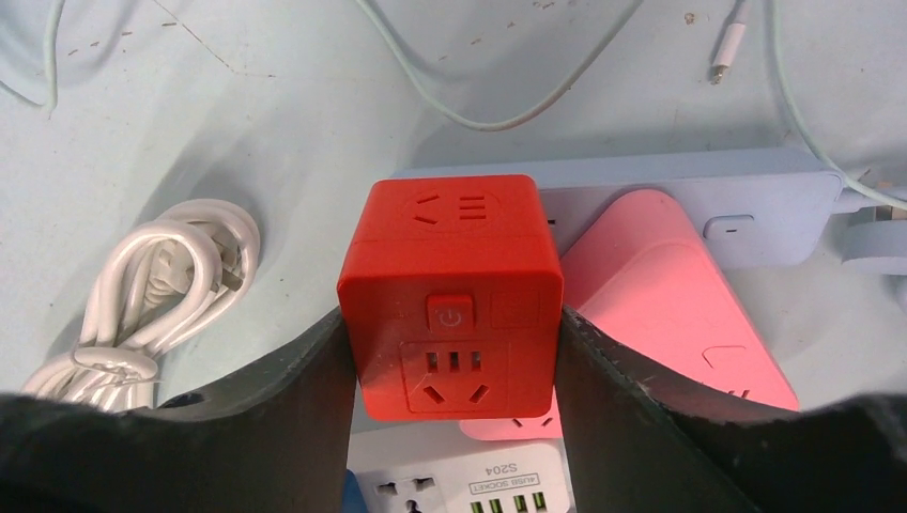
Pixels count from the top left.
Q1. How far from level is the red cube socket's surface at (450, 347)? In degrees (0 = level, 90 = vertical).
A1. 11°

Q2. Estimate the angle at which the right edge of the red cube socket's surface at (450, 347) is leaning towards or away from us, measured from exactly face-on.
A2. towards us by 1°

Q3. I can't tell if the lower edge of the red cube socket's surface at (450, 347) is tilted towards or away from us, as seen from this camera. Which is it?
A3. away from us

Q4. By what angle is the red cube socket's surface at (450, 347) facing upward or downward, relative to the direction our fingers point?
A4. upward by 21°

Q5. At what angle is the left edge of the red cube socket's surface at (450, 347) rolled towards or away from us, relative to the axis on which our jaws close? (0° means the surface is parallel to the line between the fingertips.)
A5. 0°

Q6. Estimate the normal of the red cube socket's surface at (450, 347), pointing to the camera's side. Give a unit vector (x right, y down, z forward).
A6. [-0.01, 0.49, -0.87]

